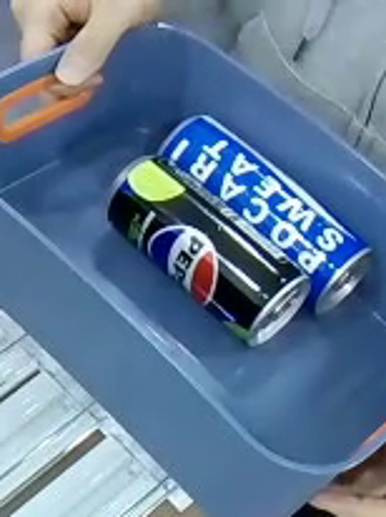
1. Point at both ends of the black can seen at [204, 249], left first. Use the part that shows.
[118, 179] and [288, 322]
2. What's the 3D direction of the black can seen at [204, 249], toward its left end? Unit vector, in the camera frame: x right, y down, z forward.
[-0.72, -0.62, 0.32]
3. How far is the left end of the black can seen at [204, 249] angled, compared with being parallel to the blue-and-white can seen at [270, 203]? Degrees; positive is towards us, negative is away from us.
0
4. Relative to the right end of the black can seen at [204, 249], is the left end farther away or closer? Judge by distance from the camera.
farther away
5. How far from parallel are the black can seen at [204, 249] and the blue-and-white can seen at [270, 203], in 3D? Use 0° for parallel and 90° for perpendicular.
0°
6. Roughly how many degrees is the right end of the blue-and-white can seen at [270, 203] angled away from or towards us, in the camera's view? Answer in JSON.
{"direction": "towards", "degrees": 17}
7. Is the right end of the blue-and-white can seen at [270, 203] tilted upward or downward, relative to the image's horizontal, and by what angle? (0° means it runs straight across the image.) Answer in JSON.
{"direction": "down", "degrees": 39}
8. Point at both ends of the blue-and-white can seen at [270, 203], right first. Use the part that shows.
[362, 281] and [173, 129]
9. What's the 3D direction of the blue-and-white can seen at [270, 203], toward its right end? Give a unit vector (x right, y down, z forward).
[0.72, 0.61, -0.32]
